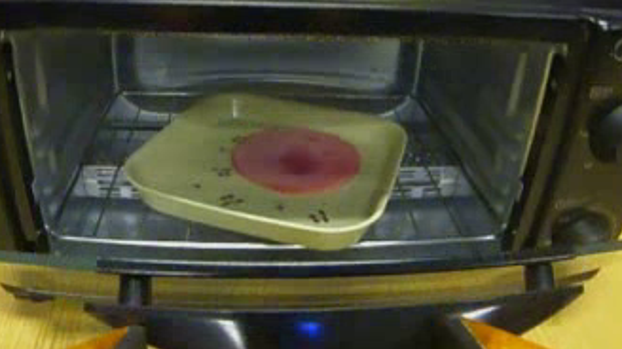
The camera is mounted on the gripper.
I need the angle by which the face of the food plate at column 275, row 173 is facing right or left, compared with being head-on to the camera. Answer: right by 5°
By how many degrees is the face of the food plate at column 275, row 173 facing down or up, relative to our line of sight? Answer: up by 56°
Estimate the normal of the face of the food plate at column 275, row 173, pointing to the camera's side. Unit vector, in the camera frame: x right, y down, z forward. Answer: x=0.08, y=-0.83, z=-0.55
